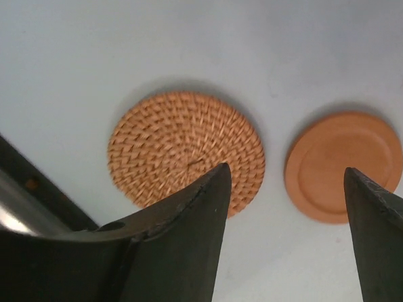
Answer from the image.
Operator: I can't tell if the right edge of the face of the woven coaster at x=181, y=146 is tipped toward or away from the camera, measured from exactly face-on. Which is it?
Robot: toward
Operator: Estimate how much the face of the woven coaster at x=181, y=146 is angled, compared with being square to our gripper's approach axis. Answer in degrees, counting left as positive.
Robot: -9
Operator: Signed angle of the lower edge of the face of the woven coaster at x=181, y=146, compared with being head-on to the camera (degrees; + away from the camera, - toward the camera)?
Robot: 23
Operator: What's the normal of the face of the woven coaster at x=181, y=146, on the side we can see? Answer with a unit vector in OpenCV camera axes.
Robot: [-0.12, 0.40, -0.91]
